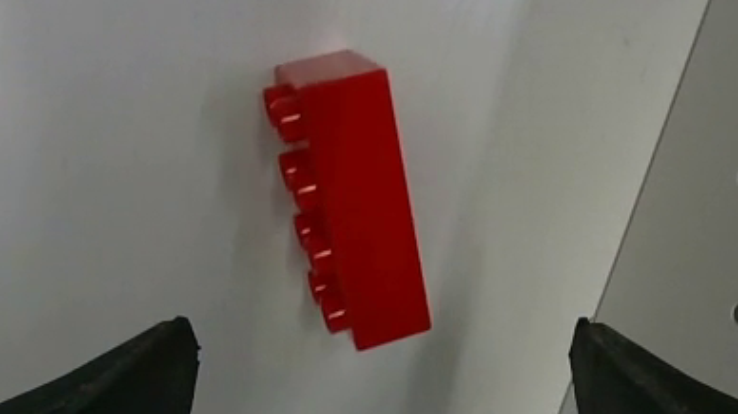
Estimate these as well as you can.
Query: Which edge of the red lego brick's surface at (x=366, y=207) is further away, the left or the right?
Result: right
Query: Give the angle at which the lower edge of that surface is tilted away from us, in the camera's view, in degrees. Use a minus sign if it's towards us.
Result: 19
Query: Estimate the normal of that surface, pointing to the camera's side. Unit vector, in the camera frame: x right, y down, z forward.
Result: [0.22, 0.32, -0.92]
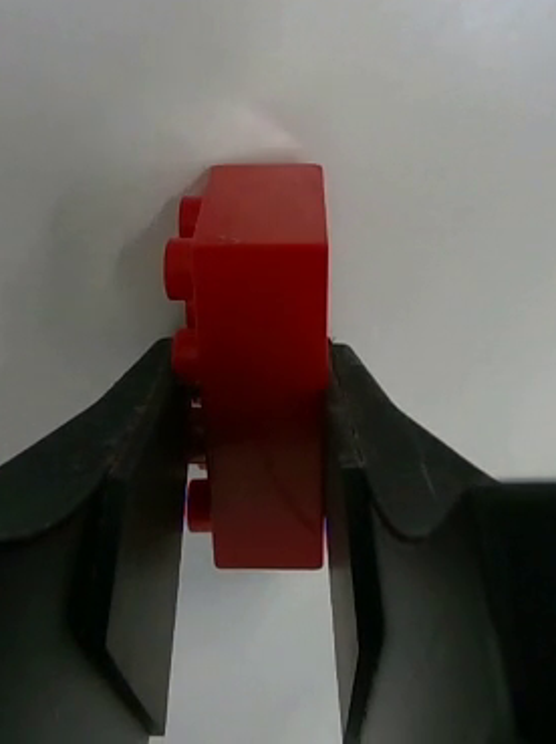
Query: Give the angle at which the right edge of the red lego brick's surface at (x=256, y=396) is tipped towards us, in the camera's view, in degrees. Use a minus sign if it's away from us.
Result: 2
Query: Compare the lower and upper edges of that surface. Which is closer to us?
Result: upper
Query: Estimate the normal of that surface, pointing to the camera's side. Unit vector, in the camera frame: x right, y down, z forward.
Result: [-0.01, 0.58, -0.81]
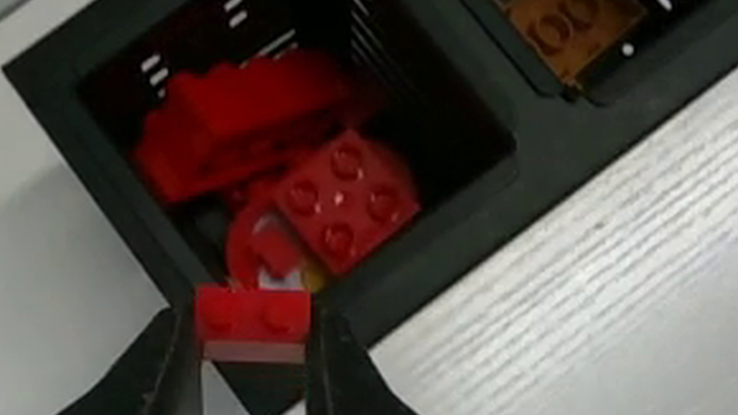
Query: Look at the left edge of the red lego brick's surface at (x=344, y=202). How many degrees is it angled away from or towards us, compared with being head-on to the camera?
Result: towards by 1°
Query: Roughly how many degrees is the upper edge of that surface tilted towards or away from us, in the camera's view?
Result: away by 4°
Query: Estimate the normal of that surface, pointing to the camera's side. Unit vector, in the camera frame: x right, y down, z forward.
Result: [0.04, -0.07, -1.00]
